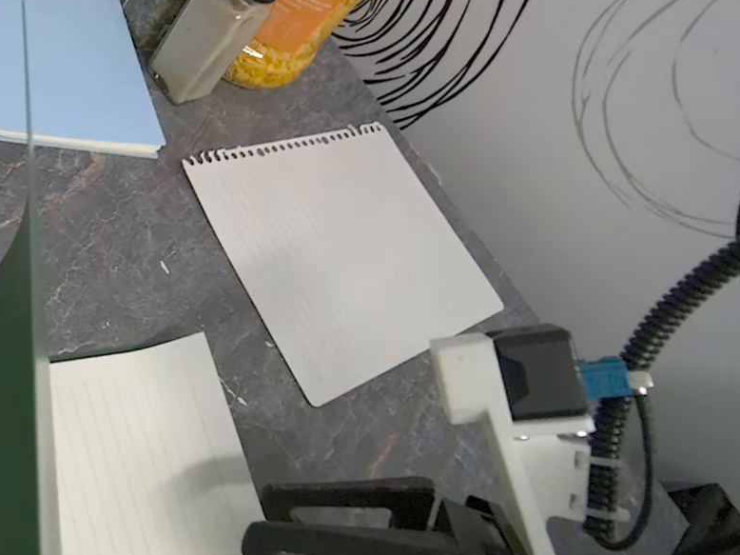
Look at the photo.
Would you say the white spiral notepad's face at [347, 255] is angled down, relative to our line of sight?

no

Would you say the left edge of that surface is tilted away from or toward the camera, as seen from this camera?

toward

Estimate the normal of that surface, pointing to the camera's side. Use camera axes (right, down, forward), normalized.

(0.69, -0.47, -0.56)

